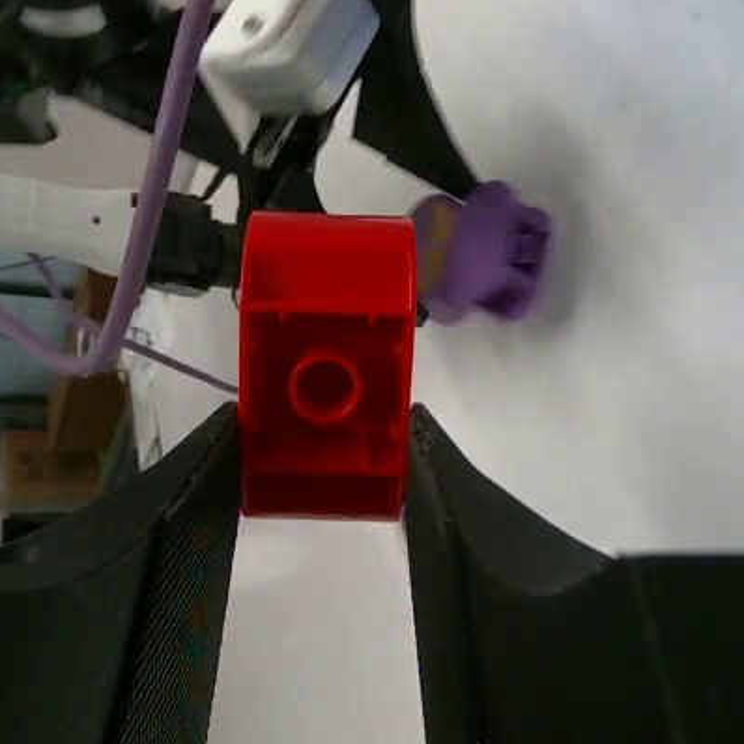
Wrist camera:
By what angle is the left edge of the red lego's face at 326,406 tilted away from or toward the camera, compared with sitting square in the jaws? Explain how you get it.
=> Normal (right, down, forward): x=0.05, y=0.20, z=-0.98
Line between the fingertips: x=1.00, y=0.01, z=0.02
Result: 2° toward
